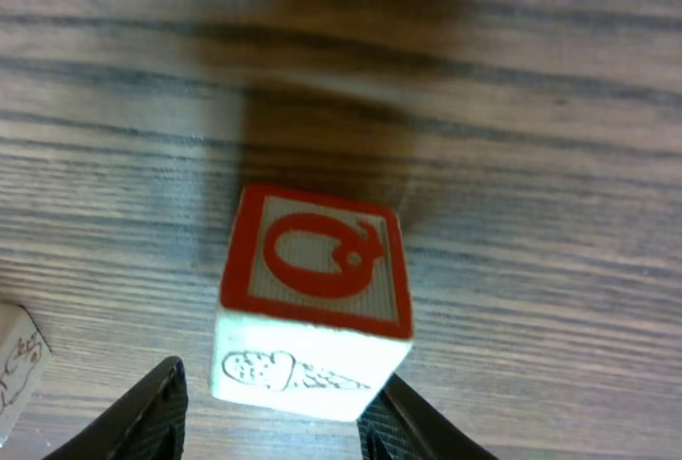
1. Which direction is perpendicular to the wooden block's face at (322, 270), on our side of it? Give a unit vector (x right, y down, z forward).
(0.24, -0.63, -0.74)
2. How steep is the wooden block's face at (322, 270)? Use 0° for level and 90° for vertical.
84 deg
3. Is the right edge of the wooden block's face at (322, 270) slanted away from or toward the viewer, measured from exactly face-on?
away
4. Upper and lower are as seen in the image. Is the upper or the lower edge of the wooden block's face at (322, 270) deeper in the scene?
upper
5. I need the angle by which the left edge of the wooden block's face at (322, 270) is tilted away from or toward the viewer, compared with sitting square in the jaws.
toward by 6 deg
